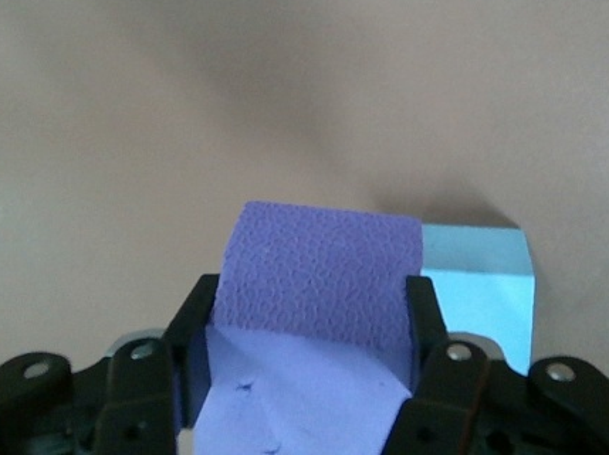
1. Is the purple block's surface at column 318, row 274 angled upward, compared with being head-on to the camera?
yes
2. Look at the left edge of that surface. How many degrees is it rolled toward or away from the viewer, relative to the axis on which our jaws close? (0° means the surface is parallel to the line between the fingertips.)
5 deg toward the viewer
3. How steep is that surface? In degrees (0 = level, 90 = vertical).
78 deg
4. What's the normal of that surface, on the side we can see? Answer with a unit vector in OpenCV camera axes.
(0.04, -0.82, -0.58)
